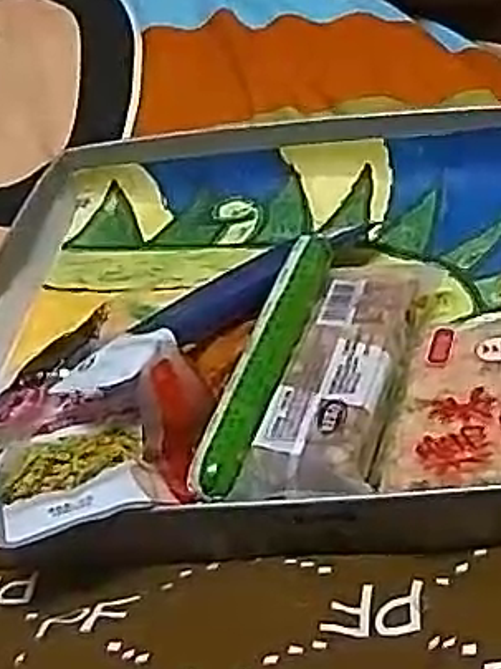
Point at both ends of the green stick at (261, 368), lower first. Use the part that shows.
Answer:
(203, 498) and (321, 238)
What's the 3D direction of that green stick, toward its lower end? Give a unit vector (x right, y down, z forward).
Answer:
(-0.33, 0.68, -0.66)
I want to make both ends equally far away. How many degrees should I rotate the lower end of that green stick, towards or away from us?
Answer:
Turn it away from us by 41°
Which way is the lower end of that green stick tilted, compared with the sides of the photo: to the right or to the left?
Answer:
Left
